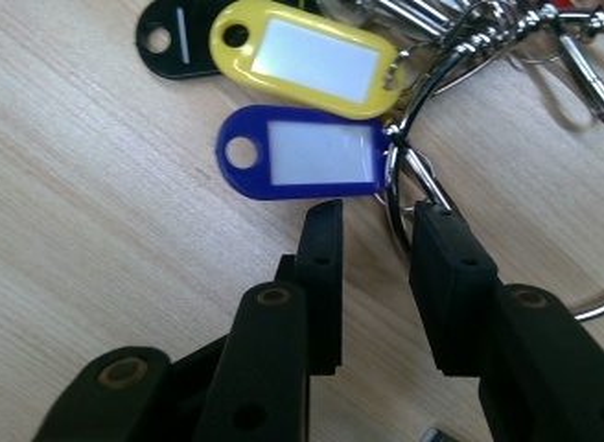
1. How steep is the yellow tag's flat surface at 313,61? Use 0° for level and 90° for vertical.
2 degrees
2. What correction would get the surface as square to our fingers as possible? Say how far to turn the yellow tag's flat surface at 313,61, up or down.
turn it down by 7 degrees
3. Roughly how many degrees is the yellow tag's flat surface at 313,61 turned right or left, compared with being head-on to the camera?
left by 1 degree
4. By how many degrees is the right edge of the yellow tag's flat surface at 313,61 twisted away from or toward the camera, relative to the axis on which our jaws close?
away from the camera by 3 degrees
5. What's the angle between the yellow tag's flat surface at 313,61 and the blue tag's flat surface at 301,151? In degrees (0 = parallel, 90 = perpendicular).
6 degrees
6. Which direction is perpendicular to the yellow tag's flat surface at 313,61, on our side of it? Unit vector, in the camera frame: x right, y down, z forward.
x=-0.05, y=0.19, z=-0.98
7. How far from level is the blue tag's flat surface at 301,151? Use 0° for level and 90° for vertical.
7 degrees
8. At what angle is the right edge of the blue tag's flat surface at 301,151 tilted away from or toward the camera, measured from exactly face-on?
0 degrees
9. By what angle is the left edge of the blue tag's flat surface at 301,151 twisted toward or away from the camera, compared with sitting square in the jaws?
toward the camera by 6 degrees
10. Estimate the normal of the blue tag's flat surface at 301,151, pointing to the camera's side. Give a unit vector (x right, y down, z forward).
x=0.01, y=0.10, z=-1.00
